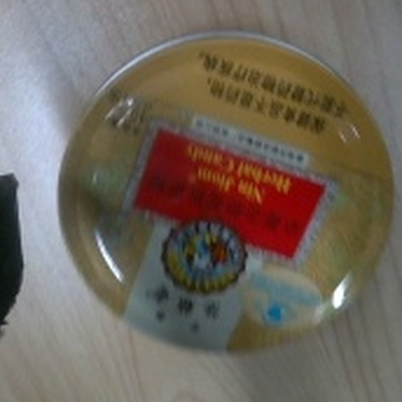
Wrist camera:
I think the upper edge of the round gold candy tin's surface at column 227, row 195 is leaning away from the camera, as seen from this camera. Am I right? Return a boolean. false
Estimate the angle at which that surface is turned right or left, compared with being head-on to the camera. 3 degrees right
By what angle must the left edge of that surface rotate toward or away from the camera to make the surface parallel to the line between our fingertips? turn it 3 degrees toward the camera
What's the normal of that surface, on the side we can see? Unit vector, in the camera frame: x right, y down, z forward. (0.00, 0.28, -0.96)
